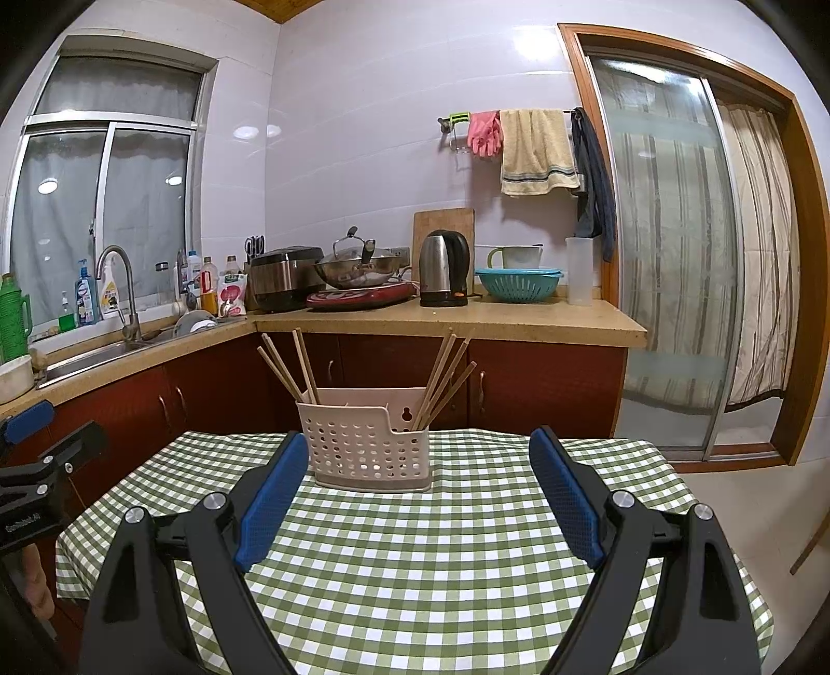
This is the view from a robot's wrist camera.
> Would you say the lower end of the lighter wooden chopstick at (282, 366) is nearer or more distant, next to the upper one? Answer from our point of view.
More distant
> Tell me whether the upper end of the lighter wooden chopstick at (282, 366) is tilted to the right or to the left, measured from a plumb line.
To the left
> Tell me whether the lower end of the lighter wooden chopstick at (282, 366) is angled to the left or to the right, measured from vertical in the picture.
To the right
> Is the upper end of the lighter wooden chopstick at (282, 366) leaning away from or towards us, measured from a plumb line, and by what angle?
Towards us by 1 degree
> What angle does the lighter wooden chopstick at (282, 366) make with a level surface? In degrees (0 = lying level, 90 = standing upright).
70 degrees
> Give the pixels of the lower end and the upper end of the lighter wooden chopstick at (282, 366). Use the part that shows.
(301, 400) and (263, 332)
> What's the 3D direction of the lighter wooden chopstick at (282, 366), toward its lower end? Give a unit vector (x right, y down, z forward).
x=0.35, y=0.87, z=0.35
